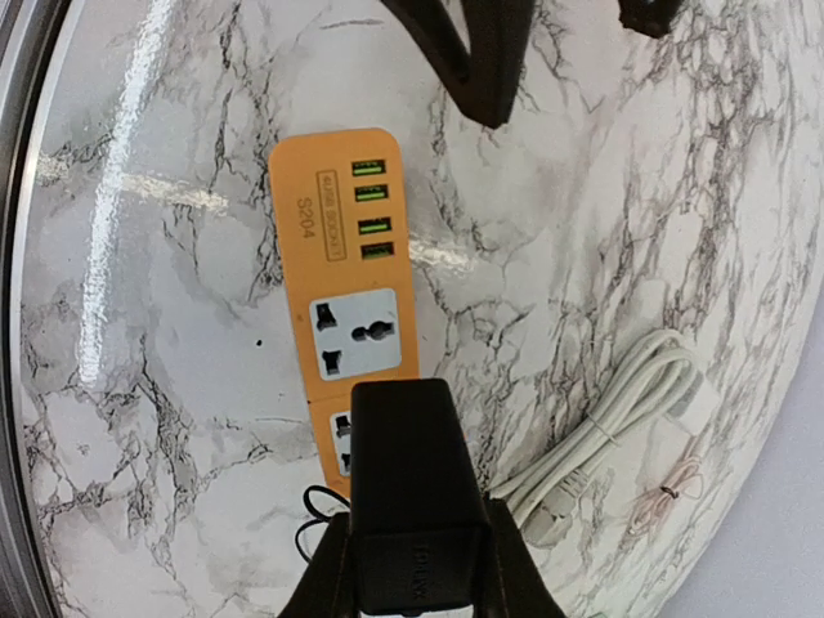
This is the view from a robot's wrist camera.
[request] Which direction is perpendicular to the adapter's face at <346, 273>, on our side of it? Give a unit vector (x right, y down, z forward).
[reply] x=0.32, y=0.28, z=-0.91
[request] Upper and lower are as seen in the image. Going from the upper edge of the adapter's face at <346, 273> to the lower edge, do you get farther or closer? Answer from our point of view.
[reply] farther
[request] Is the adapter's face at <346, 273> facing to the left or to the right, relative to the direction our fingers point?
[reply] right
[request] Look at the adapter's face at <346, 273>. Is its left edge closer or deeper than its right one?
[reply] closer
